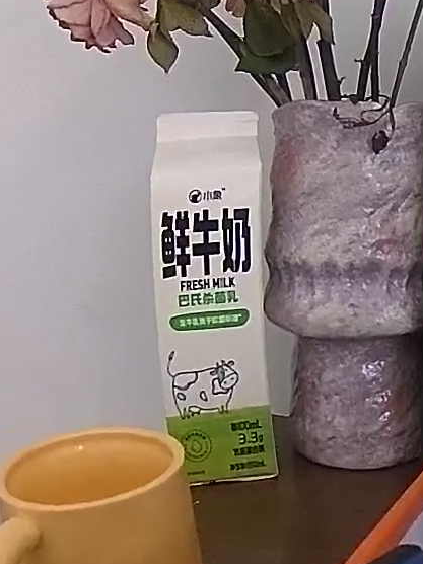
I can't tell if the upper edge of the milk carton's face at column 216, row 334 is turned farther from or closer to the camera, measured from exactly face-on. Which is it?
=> Closer
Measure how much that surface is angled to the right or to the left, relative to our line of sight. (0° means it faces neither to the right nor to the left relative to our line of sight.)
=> Right by 1 degree
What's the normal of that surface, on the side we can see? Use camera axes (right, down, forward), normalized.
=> (0.01, 0.13, -0.99)
